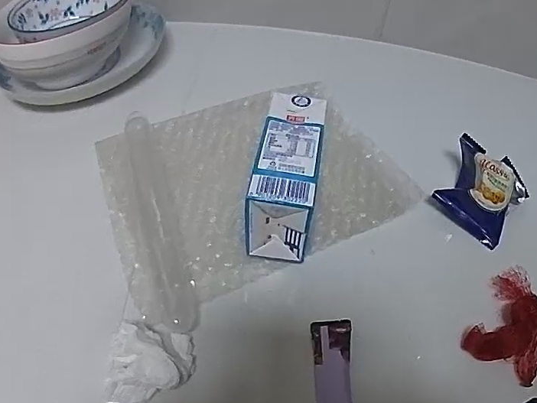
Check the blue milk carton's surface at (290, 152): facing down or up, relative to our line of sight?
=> up
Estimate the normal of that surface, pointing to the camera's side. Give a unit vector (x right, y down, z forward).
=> [0.04, -0.65, -0.76]
